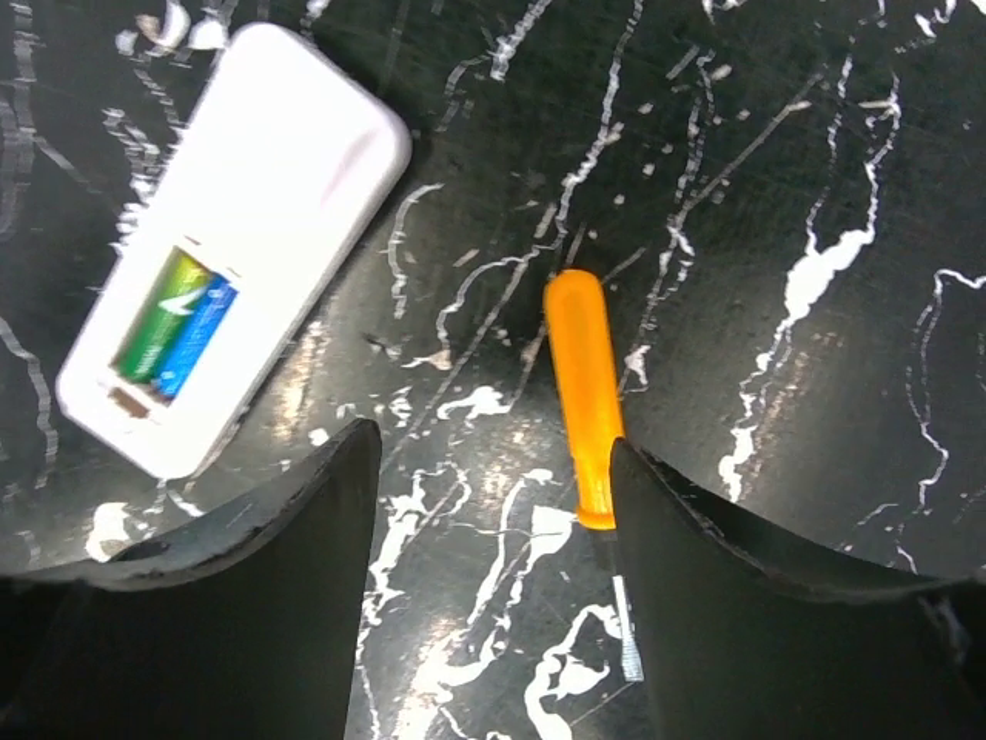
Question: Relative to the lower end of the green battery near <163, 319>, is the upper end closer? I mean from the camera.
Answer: Yes

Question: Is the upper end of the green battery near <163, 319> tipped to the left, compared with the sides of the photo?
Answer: No

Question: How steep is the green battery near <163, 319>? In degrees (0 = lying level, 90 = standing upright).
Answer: 1 deg

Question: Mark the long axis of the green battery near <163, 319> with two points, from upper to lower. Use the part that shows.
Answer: <197, 261> and <128, 379>

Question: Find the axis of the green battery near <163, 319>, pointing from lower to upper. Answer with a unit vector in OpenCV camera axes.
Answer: (0.62, -0.72, -0.31)

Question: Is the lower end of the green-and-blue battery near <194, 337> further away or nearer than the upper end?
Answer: Further away

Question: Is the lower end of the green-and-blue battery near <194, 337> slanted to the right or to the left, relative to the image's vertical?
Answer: To the left

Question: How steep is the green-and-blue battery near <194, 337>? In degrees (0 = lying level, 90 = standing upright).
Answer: 0 deg

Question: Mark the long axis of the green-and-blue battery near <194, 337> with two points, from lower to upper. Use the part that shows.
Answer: <160, 395> and <228, 280>

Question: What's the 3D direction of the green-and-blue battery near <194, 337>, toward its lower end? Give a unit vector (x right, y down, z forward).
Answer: (-0.61, 0.72, 0.32)

